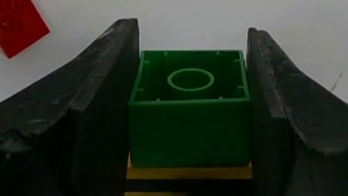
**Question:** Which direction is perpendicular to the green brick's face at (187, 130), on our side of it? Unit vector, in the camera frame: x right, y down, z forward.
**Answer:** (-0.02, 0.45, -0.89)

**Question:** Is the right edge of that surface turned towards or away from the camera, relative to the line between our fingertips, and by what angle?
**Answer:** away from the camera by 4 degrees

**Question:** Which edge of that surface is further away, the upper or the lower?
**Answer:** the lower edge

